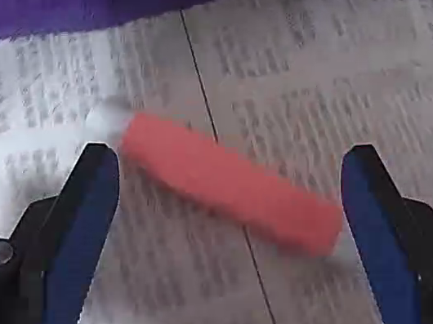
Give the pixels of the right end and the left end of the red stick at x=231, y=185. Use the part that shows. x=337, y=240 and x=126, y=126
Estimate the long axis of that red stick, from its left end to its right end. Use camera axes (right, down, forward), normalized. [0.86, 0.48, 0.17]
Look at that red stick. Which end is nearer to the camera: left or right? left
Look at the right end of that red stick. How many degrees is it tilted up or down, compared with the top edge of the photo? 28 degrees down
